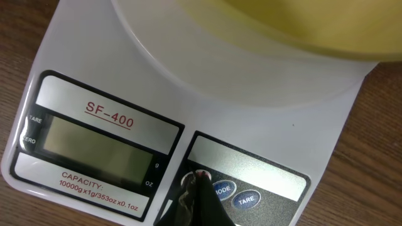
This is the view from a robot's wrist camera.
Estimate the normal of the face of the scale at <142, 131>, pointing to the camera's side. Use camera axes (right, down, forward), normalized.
x=0.07, y=0.15, z=-0.99
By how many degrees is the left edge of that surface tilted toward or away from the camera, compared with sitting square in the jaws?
Toward by 4°.
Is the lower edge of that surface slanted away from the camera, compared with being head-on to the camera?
Yes.
